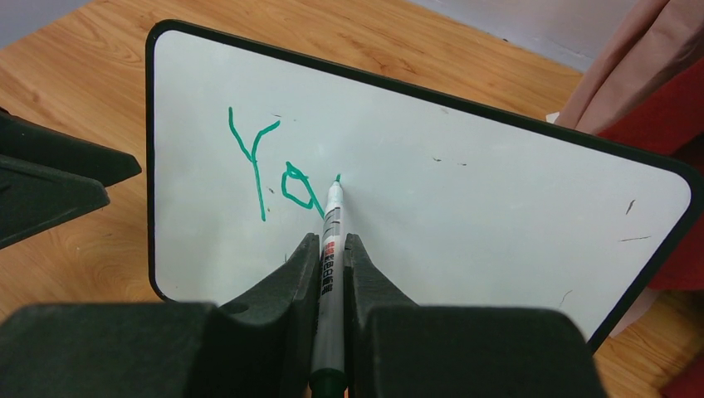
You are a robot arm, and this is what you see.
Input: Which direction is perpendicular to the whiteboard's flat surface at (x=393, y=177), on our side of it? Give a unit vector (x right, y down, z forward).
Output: (-0.28, 0.35, -0.89)
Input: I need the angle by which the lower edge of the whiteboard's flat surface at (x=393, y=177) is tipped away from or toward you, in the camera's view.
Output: 17 degrees away from me
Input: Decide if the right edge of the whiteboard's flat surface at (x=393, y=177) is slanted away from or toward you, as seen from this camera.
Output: Toward me
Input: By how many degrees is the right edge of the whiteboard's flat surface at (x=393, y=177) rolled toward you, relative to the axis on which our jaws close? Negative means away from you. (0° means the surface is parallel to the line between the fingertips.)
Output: 17
